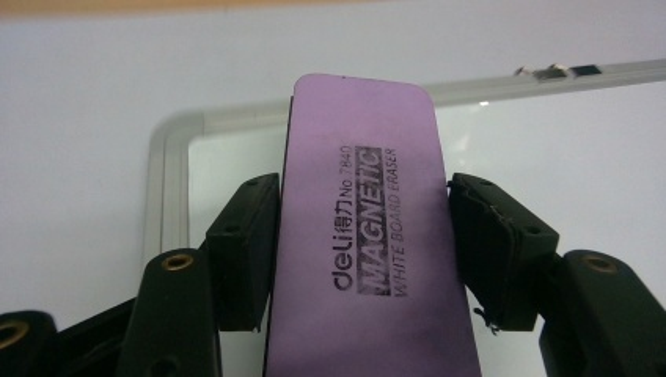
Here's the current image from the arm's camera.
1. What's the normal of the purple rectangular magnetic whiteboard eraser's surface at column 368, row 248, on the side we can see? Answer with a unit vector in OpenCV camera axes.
(0.12, -0.47, -0.87)
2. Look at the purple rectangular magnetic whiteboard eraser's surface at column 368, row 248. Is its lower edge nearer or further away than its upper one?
Nearer
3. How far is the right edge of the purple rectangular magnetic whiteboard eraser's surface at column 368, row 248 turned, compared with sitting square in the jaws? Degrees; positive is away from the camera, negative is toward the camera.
7
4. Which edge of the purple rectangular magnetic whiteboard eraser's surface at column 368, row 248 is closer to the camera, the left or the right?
Left
